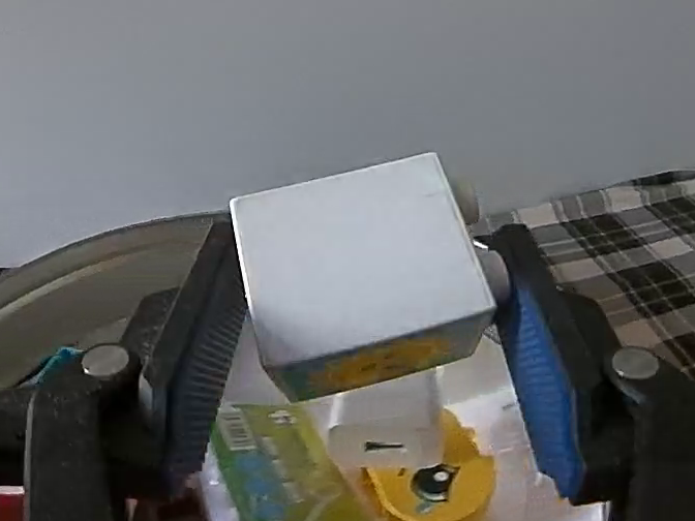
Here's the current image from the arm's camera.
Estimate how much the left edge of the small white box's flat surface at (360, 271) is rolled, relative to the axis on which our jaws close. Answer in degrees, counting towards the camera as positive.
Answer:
-1
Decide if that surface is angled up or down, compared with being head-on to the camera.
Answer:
up
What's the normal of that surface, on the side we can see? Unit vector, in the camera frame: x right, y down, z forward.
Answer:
x=-0.04, y=-0.42, z=-0.91
